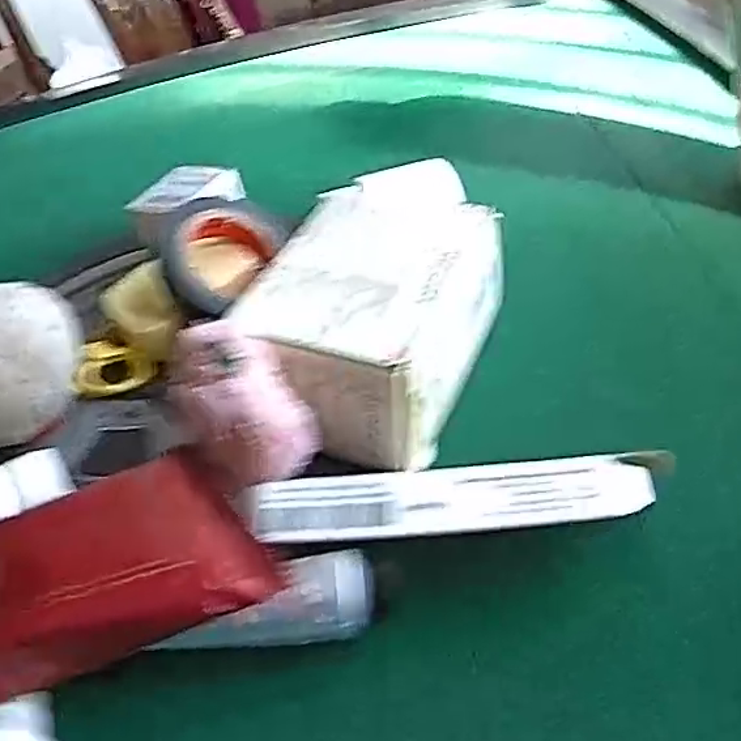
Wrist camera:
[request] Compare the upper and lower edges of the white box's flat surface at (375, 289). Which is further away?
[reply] upper
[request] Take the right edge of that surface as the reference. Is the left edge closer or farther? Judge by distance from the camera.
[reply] farther
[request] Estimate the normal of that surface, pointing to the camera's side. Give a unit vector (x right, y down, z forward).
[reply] x=-0.08, y=-0.80, z=-0.60
